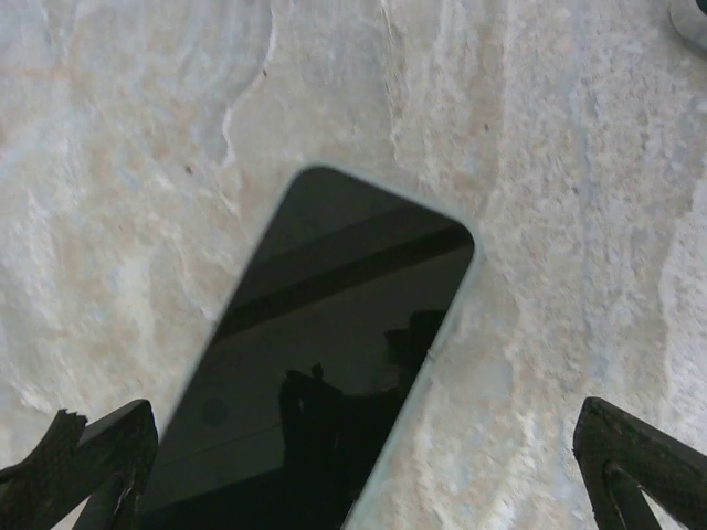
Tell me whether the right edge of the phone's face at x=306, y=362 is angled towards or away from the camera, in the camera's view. Towards.
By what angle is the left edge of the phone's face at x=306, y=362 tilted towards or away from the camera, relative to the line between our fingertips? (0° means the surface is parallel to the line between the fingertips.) 8 deg away.
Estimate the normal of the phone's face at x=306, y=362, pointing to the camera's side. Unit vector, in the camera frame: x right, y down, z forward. (-0.16, -0.16, -0.97)
